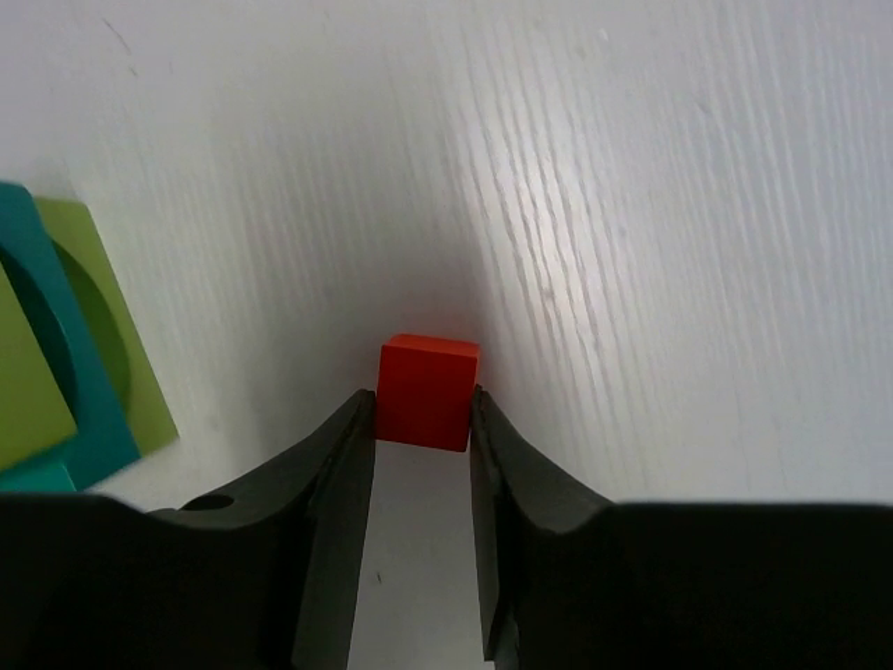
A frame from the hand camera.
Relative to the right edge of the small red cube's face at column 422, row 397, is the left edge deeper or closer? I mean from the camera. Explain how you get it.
Normal (right, down, forward): (-0.11, 0.03, -0.99)
Result: Deeper
